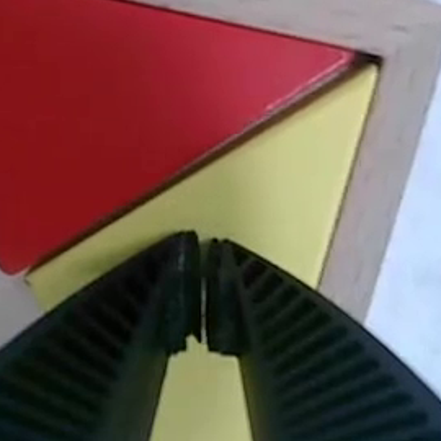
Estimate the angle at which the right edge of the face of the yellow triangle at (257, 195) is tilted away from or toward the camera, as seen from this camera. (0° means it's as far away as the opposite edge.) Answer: 3 degrees away from the camera
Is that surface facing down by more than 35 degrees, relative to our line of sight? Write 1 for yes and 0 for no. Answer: 0
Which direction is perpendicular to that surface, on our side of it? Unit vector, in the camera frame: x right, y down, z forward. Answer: x=-0.01, y=0.38, z=-0.93
